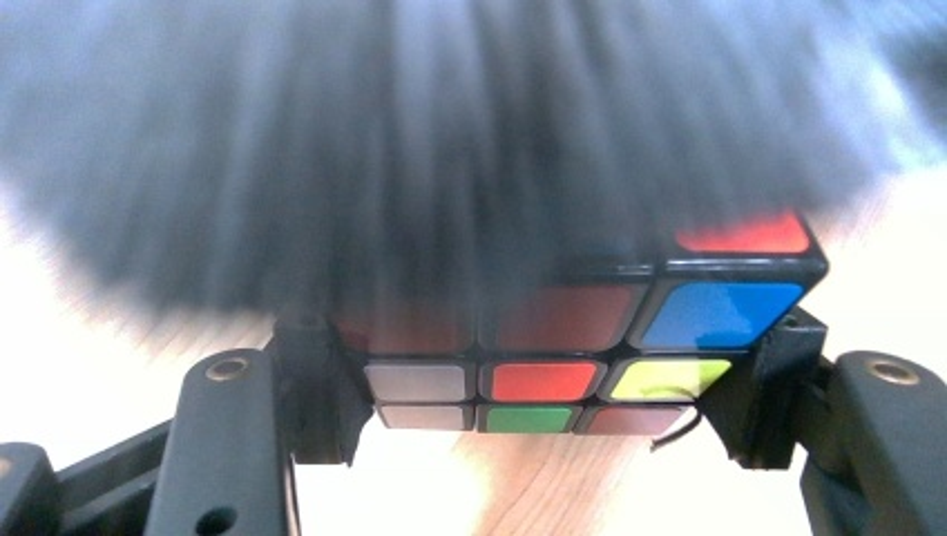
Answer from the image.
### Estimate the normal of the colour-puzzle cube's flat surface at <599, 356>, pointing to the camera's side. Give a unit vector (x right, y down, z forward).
[-0.01, 0.73, -0.68]

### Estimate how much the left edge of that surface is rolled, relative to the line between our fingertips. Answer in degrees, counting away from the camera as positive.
1

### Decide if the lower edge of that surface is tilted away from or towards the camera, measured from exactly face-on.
away

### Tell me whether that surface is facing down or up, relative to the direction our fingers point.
down

